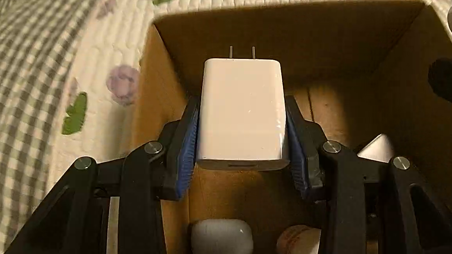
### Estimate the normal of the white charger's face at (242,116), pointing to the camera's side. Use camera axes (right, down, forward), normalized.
[-0.02, -0.40, -0.92]

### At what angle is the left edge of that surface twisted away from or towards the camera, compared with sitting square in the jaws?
1 degree towards

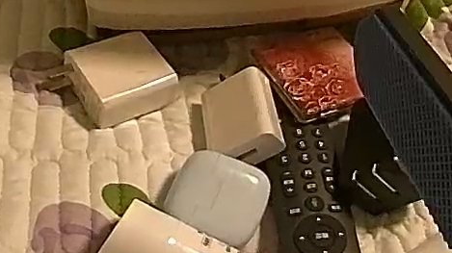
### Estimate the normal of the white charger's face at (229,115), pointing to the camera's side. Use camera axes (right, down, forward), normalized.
[-0.55, -0.41, -0.73]

